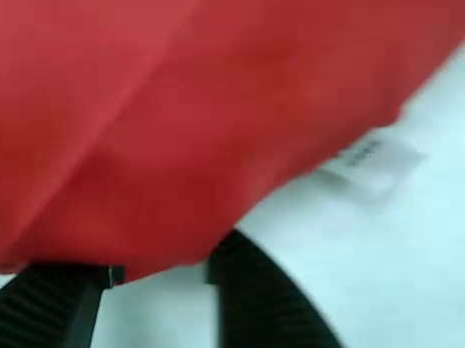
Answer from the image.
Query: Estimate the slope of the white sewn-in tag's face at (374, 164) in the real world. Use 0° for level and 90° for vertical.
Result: 3°
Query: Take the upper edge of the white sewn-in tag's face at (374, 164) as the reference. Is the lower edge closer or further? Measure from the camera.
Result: further
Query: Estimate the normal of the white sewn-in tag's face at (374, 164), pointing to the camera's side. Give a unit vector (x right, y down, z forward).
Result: [-0.07, 0.29, -0.96]
